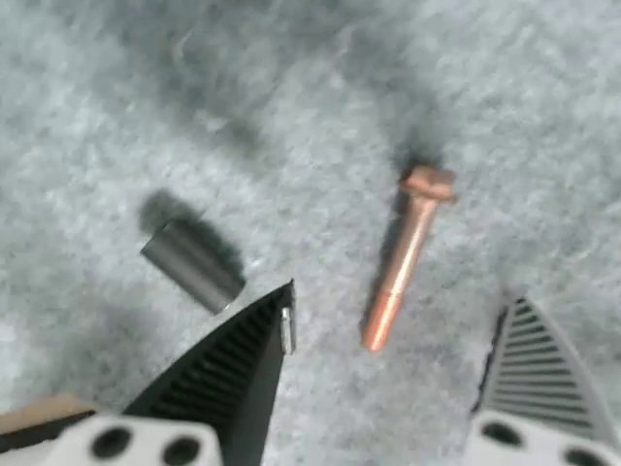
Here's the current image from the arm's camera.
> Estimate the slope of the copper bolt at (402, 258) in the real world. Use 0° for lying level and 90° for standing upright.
5 deg
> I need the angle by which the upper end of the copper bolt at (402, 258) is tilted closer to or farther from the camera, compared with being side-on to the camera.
22 deg closer
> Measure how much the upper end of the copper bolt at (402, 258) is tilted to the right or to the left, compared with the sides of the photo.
20 deg right
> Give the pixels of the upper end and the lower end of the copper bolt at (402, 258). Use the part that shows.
(437, 166) and (368, 350)
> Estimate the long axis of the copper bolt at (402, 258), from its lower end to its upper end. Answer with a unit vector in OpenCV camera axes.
x=0.25, y=-0.90, z=-0.36
